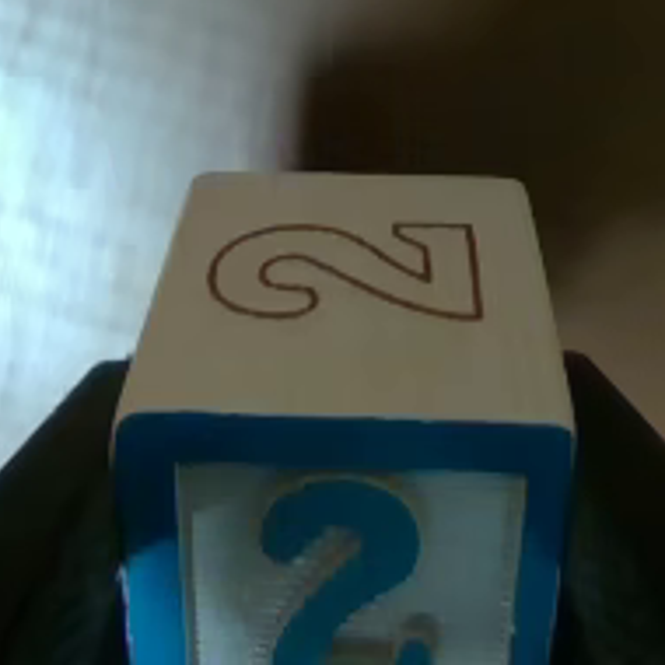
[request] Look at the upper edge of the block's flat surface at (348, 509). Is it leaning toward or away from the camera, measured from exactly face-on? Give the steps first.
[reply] Normal (right, down, forward): [-0.05, 0.56, -0.83]
Result: toward
